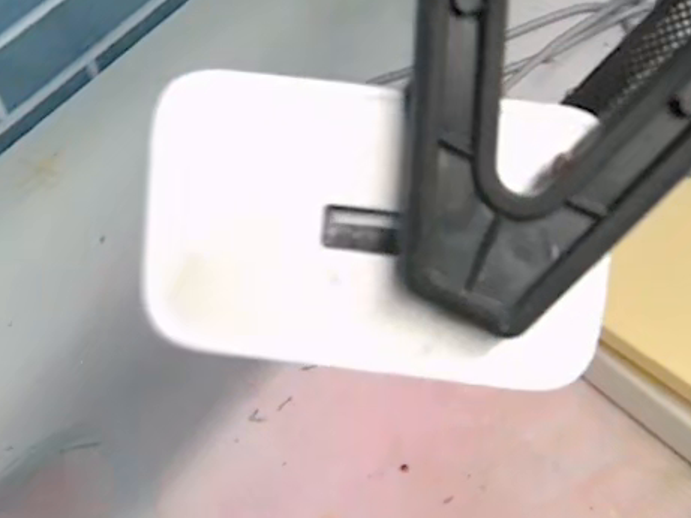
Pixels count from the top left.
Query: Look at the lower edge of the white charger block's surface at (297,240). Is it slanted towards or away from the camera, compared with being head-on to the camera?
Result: Away from the camera.
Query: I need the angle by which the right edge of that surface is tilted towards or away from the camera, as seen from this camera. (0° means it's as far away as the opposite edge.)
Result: 0°.
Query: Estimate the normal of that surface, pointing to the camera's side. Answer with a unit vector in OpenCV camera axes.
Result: (0.04, 0.19, -0.98)
